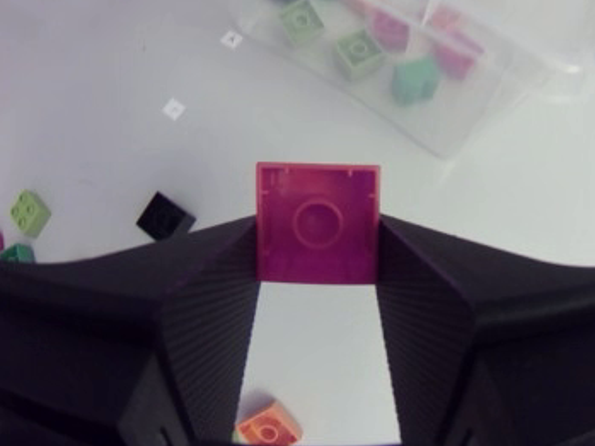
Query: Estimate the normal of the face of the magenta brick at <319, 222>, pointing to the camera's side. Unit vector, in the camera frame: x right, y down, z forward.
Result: [-0.08, 0.15, -0.99]
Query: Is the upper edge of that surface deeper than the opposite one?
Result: nope
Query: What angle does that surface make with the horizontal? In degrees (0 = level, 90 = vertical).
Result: 19°
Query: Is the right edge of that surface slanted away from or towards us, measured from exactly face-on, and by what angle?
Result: 1° towards
